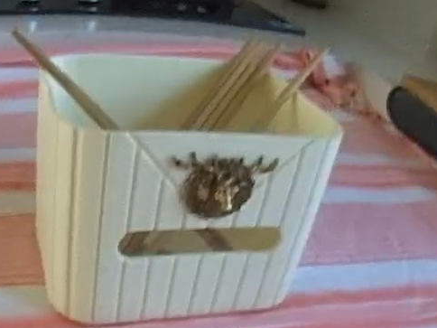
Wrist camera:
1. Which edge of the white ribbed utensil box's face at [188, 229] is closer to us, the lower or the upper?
Upper.
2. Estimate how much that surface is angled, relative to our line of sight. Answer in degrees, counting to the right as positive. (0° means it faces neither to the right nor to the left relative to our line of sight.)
21
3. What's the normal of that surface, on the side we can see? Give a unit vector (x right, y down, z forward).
(0.33, 0.48, -0.81)
